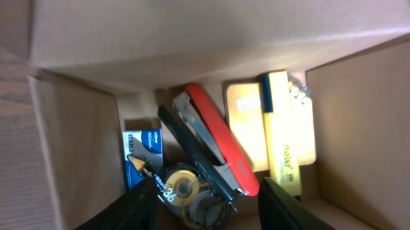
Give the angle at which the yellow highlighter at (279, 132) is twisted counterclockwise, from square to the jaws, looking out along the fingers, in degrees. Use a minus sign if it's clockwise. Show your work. Ends: upper (271, 72); lower (287, 195)
Axis, lower to upper (right, down, forward): (-0.15, -0.99, -0.04)
Fingers: (0.01, -0.44, 0.90)
Result: 10
